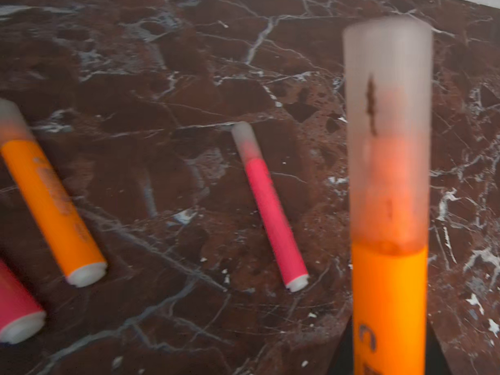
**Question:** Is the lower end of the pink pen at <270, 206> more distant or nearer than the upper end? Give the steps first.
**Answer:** Ends: lower <300, 289>; upper <239, 122>
Axis, upper to lower (right, down, forward): (0.29, 0.84, -0.46)
Result: nearer

